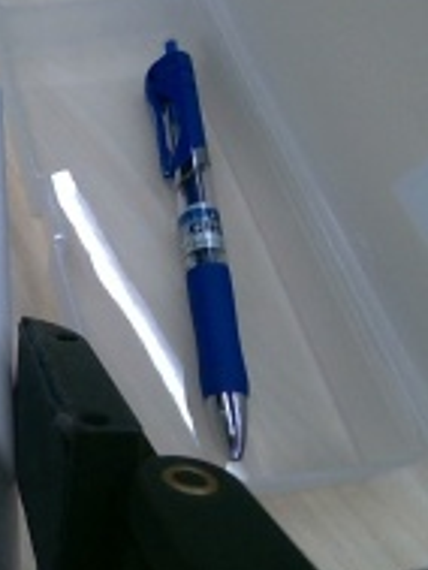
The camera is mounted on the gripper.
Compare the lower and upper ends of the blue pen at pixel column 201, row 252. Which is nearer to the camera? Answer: Lower.
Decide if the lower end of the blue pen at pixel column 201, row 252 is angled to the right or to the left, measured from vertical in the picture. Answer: Right.
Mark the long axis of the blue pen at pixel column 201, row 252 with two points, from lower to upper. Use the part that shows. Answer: column 239, row 459 and column 162, row 43
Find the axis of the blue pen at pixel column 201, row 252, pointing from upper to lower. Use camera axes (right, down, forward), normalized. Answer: x=0.16, y=0.85, z=-0.50
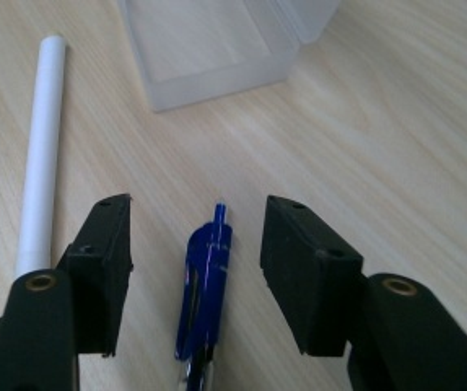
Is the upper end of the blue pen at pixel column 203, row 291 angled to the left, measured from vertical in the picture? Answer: No.
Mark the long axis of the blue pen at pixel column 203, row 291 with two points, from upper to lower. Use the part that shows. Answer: column 216, row 202 and column 188, row 390
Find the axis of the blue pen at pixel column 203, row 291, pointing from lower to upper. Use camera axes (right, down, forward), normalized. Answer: x=0.12, y=-0.93, z=0.35
